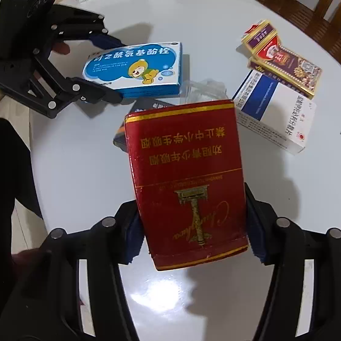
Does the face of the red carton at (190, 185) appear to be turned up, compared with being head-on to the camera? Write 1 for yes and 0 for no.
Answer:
0
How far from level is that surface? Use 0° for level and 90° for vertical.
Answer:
24 deg
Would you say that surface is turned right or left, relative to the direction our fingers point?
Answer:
right
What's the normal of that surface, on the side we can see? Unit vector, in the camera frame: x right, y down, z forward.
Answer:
x=0.00, y=0.14, z=-0.99
